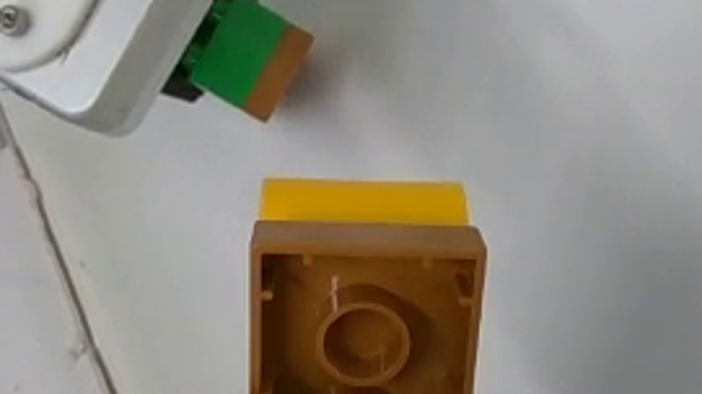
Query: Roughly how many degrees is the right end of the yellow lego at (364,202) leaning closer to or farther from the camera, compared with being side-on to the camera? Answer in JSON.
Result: {"direction": "closer", "degrees": 7}
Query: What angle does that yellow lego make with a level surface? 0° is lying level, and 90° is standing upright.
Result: 33°
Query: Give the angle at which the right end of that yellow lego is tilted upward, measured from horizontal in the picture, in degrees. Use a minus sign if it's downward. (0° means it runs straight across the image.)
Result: -1
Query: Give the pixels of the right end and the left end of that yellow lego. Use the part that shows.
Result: (470,205) and (260,200)
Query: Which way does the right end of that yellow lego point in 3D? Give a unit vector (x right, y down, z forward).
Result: [0.99, 0.02, -0.14]
